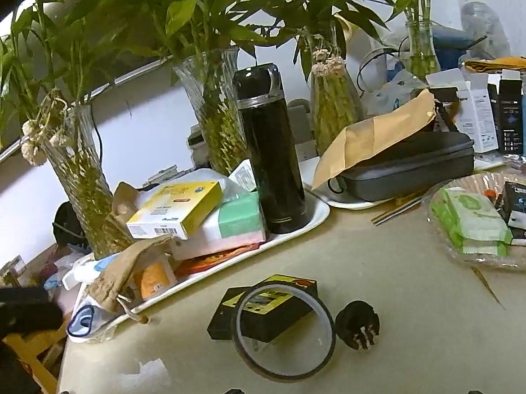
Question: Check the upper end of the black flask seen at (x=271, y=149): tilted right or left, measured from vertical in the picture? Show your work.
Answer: Ends: upper (x=253, y=66); lower (x=291, y=232)
Result: Left.

